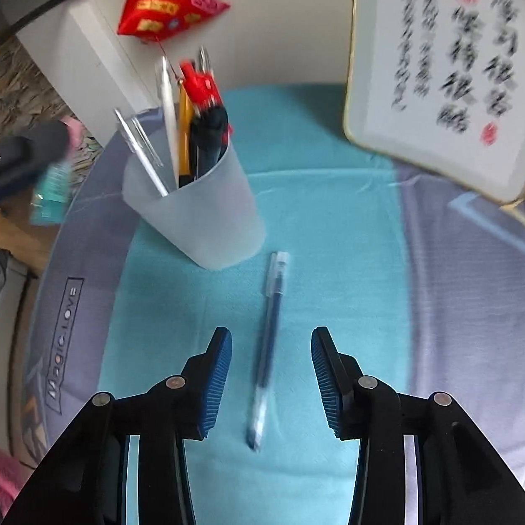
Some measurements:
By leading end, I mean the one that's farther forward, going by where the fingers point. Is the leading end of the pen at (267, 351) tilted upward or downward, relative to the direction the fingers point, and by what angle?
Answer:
54° up.
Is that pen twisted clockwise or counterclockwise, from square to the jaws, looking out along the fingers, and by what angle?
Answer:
9° CW.
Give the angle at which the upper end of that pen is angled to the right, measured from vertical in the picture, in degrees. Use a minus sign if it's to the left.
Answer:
8
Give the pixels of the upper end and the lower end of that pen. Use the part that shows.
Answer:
(280, 251) and (253, 450)
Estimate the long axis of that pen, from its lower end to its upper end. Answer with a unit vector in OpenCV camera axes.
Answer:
[0.15, -0.92, 0.37]
